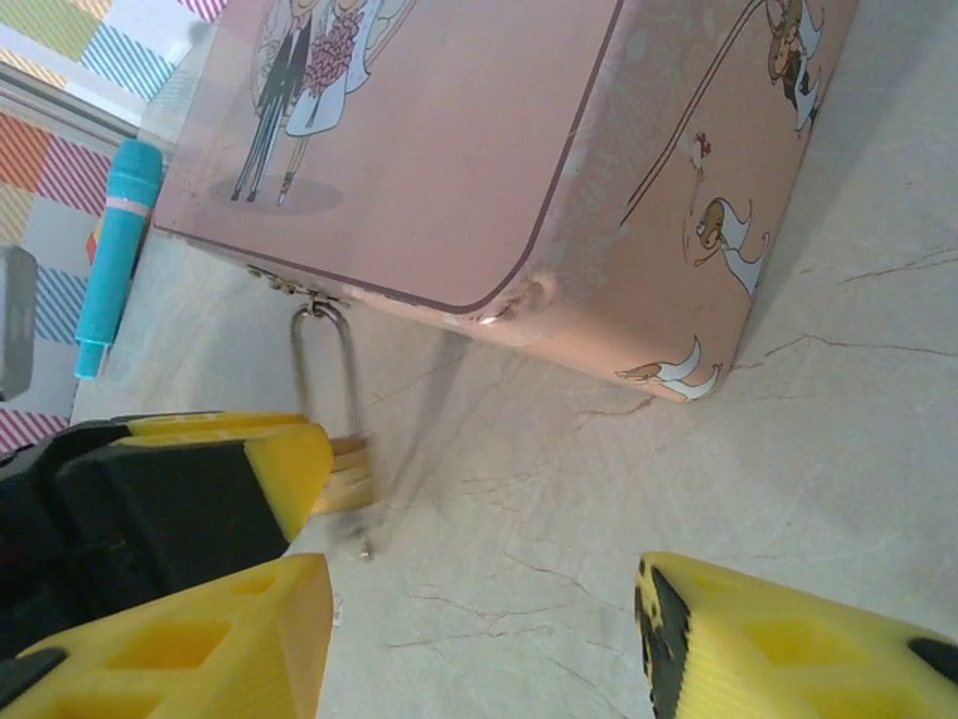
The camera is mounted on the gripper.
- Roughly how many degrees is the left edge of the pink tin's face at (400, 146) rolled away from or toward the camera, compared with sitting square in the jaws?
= Away from the camera by 42°
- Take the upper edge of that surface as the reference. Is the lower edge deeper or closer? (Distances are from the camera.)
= Closer
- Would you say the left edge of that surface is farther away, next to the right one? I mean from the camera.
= Yes
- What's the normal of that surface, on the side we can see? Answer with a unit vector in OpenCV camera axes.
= (-0.67, -0.25, -0.70)
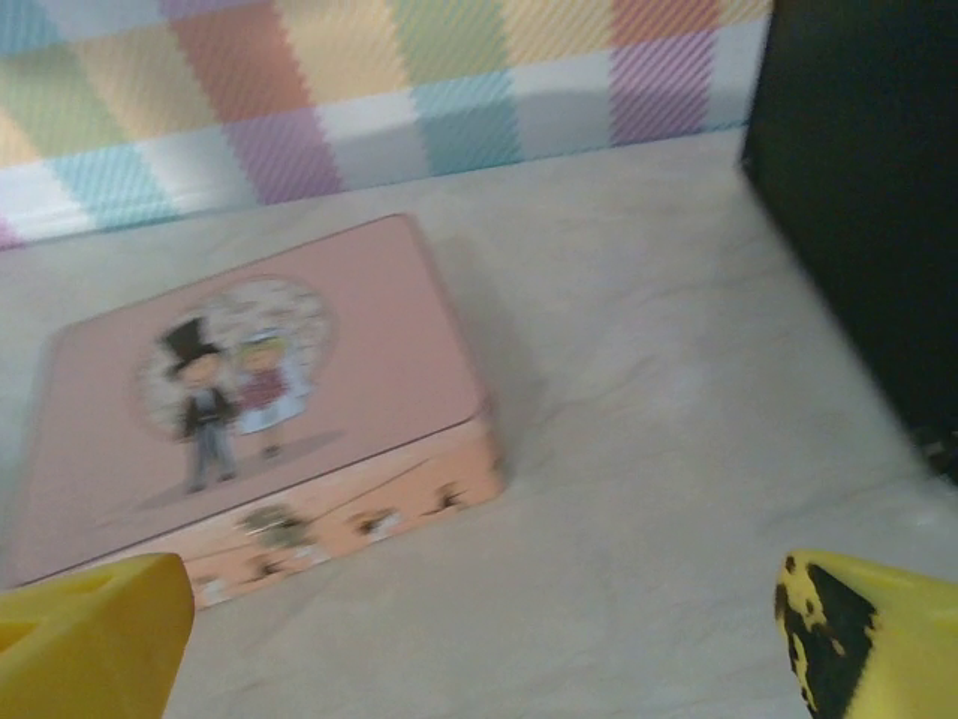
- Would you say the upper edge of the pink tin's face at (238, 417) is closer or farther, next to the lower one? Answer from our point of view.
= Farther
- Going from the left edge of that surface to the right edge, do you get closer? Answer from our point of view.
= Yes
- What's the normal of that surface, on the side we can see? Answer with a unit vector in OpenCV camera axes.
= (-0.15, -0.61, -0.78)
